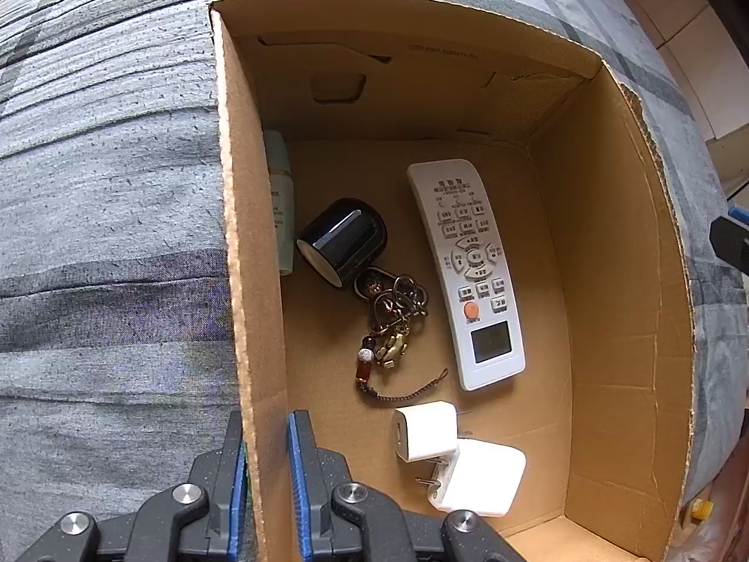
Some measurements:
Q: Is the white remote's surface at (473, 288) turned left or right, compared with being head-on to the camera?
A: Right
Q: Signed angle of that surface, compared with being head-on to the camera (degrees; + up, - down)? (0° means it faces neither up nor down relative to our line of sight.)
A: 6
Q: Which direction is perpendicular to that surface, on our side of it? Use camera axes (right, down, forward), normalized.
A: [0.26, -0.11, -0.96]
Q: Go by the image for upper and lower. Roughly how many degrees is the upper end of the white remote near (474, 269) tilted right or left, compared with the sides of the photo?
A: Left by 16°
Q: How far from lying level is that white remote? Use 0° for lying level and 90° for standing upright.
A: 5°
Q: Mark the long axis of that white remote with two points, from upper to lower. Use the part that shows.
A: (435, 156) and (499, 385)
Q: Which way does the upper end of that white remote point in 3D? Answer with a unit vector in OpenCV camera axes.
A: [-0.28, -0.96, 0.03]
